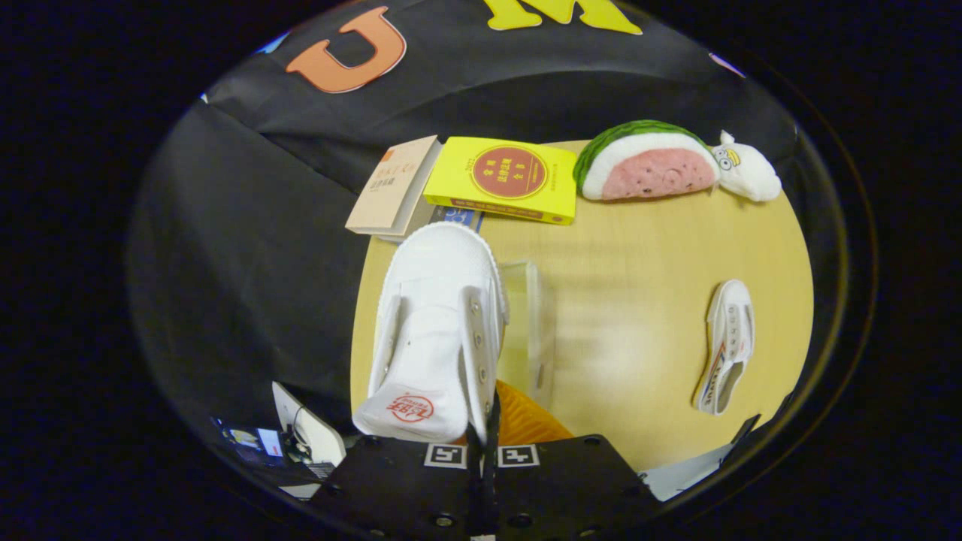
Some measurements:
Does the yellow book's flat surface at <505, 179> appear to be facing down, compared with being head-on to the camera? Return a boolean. False
